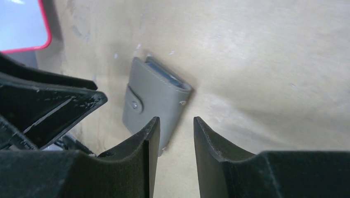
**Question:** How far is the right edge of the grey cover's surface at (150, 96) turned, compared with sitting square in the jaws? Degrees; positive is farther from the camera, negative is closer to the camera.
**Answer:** -40

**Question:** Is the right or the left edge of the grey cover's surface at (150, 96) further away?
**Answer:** The left edge

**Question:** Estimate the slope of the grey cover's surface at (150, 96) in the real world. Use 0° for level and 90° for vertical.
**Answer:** 1°

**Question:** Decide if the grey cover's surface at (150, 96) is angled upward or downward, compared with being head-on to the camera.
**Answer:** Downward

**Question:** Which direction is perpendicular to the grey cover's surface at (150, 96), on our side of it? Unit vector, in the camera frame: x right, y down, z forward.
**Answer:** (-0.66, 0.21, -0.72)

